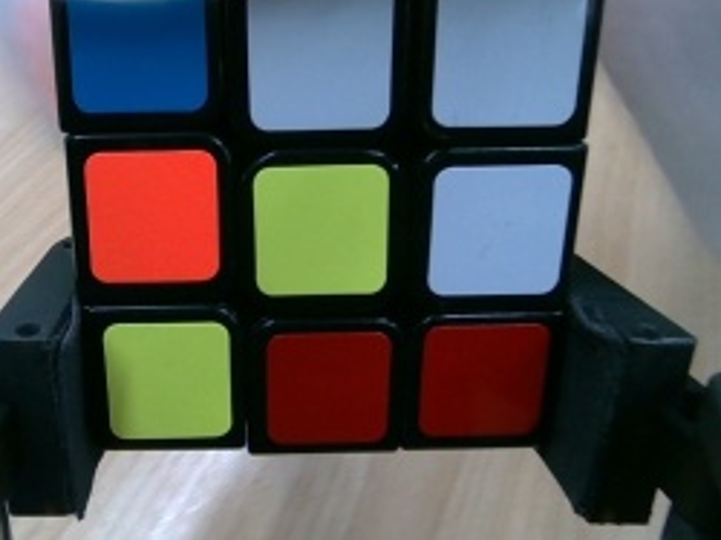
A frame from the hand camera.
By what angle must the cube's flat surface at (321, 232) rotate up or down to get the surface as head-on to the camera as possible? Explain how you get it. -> Normal (right, down, forward): [0.16, 0.30, -0.94]
Result: turn it up by 14 deg
